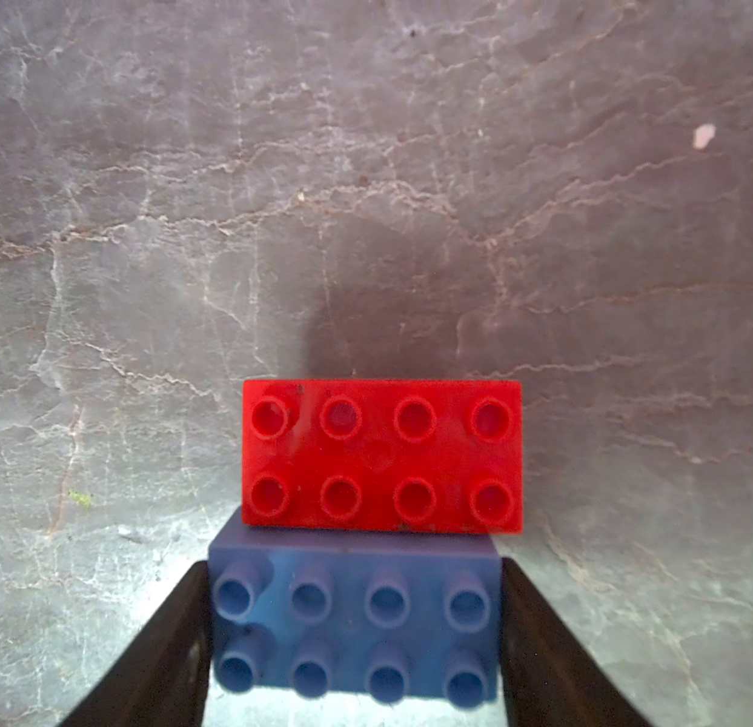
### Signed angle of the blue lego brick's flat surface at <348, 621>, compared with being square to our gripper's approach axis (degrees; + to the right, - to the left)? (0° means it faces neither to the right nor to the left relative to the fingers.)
-4

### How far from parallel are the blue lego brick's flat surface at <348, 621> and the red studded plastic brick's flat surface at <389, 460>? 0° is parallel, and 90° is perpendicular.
1°.

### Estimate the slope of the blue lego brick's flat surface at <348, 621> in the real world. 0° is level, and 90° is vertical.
1°.

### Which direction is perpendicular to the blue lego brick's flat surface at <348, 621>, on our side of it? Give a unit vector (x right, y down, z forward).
x=-0.01, y=0.02, z=-1.00

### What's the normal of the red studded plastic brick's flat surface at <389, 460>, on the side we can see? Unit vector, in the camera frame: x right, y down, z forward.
x=-0.03, y=0.03, z=-1.00

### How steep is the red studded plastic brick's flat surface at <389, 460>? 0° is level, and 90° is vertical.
1°.

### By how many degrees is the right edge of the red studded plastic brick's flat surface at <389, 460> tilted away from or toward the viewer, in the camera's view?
0°.

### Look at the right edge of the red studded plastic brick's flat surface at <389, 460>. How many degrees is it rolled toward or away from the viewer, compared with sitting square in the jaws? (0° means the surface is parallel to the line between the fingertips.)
4° toward the viewer.

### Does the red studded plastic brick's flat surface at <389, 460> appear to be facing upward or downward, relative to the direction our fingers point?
Upward.

